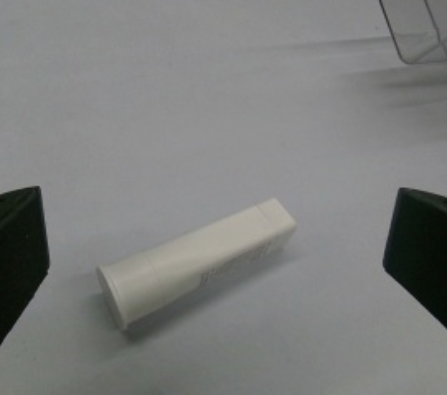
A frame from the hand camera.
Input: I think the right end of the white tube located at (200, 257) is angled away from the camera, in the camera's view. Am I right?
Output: yes
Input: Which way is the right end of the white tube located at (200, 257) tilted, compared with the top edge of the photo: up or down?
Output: up
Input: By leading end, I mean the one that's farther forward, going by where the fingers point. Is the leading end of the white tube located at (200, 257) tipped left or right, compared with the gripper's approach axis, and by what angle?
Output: right by 60 degrees
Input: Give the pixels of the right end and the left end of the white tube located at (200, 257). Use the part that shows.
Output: (291, 214) and (107, 301)
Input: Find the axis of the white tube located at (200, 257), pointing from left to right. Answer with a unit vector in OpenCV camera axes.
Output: x=0.82, y=-0.33, z=0.47
